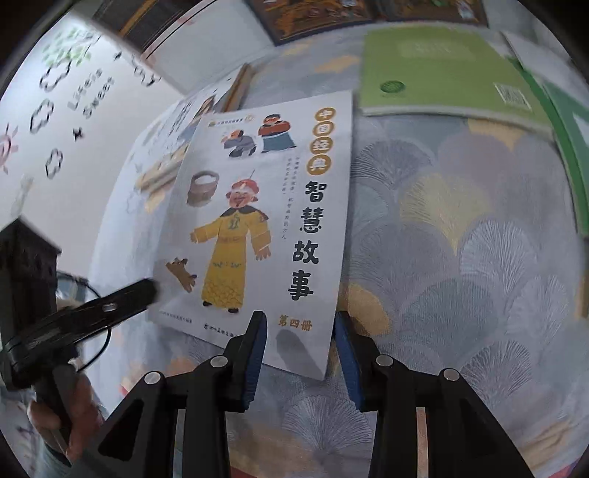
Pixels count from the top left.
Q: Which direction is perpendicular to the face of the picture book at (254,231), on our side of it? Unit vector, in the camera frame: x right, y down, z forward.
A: x=-0.42, y=-0.32, z=-0.85
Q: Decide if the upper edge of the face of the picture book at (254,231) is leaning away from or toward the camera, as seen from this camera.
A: Away
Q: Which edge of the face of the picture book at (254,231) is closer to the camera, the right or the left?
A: Right
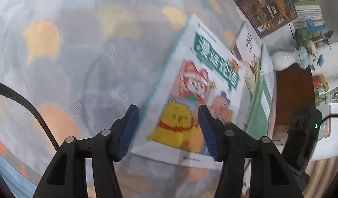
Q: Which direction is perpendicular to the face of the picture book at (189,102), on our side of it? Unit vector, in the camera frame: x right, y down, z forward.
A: x=0.52, y=-0.02, z=-0.85
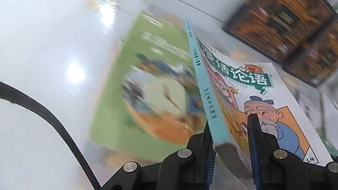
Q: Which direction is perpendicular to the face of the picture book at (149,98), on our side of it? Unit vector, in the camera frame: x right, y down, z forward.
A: x=0.34, y=-0.43, z=-0.83
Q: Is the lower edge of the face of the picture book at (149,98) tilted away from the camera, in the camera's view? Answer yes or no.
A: No
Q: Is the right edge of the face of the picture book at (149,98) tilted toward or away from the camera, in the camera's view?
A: Away
